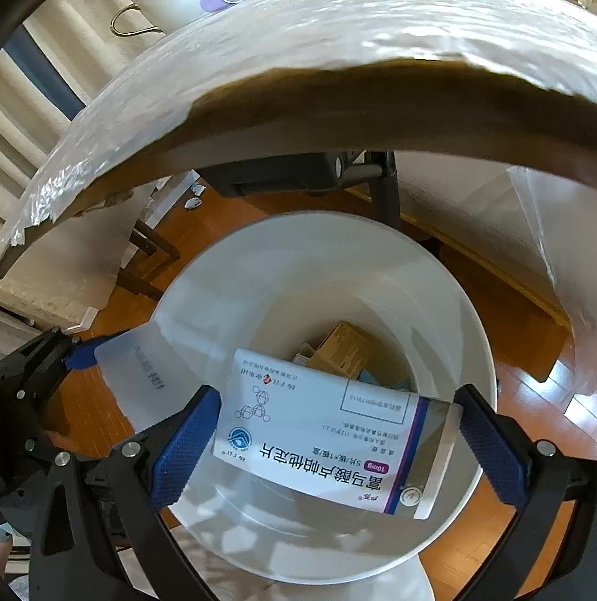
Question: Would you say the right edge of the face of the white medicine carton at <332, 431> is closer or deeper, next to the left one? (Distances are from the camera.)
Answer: Closer

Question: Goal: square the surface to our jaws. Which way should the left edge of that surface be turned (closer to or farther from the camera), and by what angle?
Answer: Turn it closer to the camera by 7 deg

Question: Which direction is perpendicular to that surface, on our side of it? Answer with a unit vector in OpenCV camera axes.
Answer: [-0.25, -0.34, -0.90]

